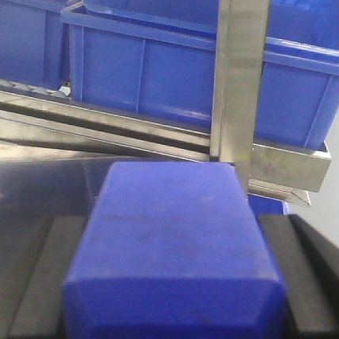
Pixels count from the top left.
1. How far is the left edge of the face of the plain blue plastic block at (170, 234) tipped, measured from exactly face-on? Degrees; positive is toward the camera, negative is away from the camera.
-2
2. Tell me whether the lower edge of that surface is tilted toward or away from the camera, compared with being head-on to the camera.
Toward.
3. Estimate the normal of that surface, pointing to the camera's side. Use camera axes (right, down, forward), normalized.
(-0.03, -0.89, -0.45)
